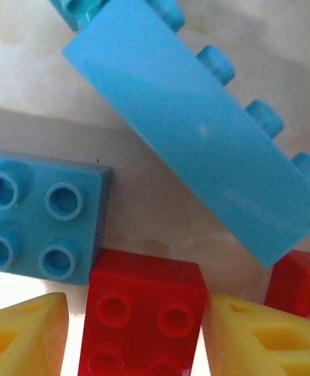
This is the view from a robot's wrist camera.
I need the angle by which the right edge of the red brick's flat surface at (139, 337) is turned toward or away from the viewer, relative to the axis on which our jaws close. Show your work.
Normal (right, down, forward): (0.02, 0.15, -0.99)
Line between the fingertips: (1.00, 0.00, 0.07)
Result: 3° toward the viewer.
